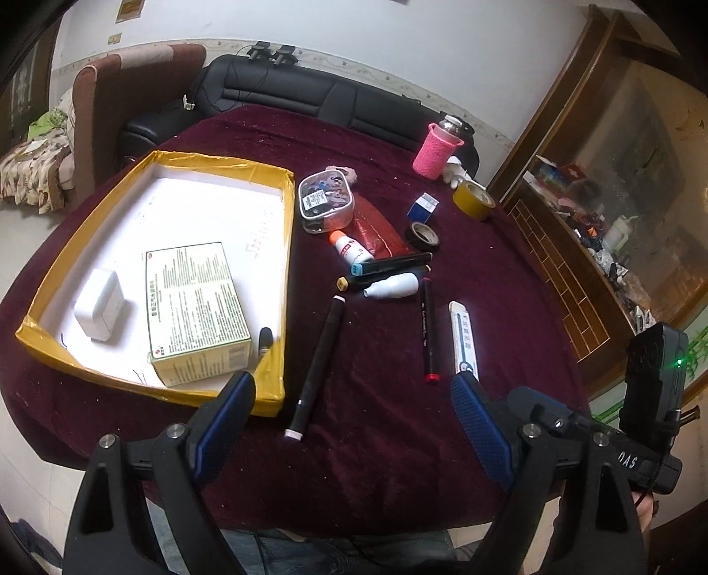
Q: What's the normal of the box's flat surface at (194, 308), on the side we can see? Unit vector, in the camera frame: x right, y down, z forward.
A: x=0.37, y=-0.65, z=-0.67
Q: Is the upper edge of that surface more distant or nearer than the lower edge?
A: More distant.
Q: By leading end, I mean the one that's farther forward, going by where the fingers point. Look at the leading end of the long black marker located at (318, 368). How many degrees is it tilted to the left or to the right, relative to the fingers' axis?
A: Right by 13°.
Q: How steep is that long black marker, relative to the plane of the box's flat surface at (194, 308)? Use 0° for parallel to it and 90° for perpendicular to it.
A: 0°.
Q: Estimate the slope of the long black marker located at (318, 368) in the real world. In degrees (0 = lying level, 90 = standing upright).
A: 2°.
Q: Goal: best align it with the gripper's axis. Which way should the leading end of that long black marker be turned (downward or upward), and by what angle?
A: Turn it down by 28°.
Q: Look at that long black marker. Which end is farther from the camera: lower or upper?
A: Upper.
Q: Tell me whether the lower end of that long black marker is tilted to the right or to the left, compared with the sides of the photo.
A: Left.
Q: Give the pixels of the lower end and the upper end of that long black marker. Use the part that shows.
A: (294, 439) and (342, 296)
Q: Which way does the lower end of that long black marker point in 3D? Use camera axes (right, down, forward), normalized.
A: x=-0.20, y=0.64, z=-0.74
